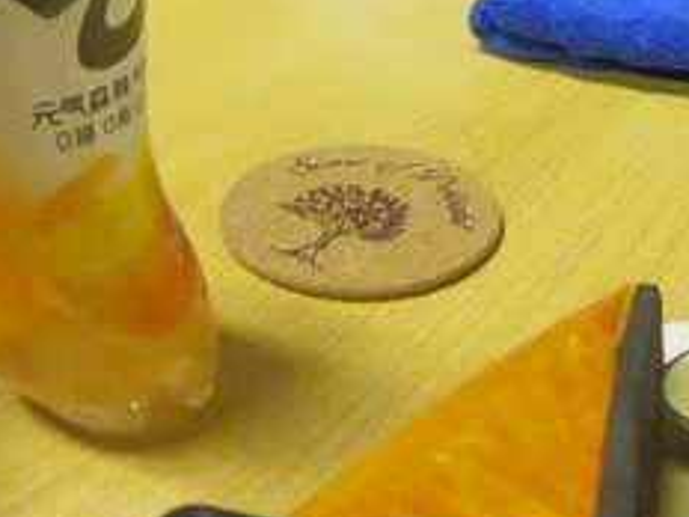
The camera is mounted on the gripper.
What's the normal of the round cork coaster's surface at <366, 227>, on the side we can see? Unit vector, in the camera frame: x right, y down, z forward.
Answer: [-0.08, -0.80, -0.59]
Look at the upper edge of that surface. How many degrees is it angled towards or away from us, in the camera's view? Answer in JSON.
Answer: {"direction": "away", "degrees": 56}
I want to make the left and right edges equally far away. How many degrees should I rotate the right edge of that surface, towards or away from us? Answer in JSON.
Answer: {"turn": "away", "degrees": 7}
